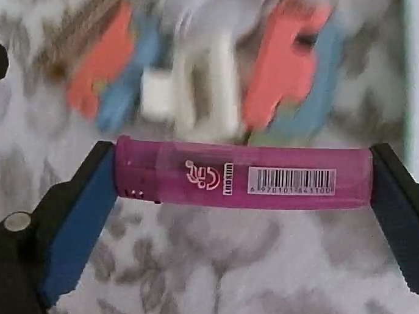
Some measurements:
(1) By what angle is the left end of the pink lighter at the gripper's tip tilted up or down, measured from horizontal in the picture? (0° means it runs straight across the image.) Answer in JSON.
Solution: {"direction": "up", "degrees": 2}
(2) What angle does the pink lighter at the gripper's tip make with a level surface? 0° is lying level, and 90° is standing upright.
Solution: 6°.
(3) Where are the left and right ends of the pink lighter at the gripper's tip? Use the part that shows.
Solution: <113, 168> and <372, 178>
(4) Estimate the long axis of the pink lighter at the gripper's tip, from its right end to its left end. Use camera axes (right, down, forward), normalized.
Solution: x=-0.98, y=-0.05, z=0.18
